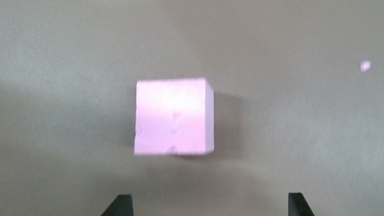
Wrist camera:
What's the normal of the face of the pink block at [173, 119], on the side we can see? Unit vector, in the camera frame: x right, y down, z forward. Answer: x=-0.21, y=-0.09, z=-0.97
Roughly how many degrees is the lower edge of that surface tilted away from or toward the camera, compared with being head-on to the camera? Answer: 3° toward
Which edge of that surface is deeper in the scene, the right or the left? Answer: Left
